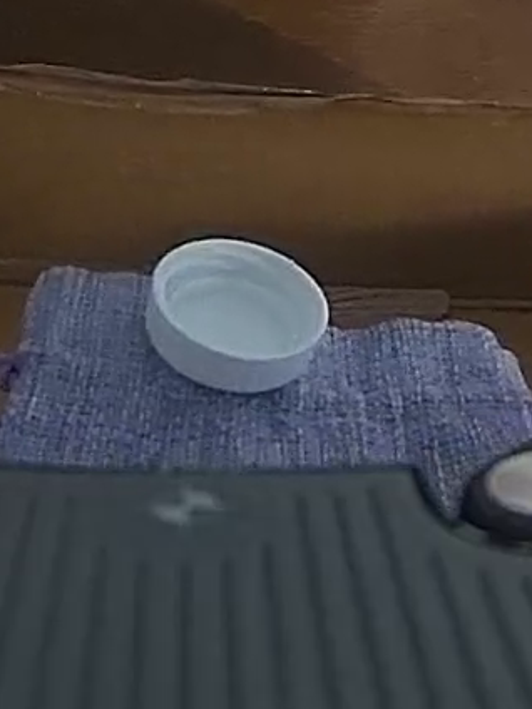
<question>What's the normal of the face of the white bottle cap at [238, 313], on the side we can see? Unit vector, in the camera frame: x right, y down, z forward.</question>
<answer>[0.27, -0.59, -0.76]</answer>
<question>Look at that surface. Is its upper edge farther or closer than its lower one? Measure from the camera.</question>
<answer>farther</answer>
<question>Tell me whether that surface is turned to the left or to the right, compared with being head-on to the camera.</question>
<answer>to the right</answer>
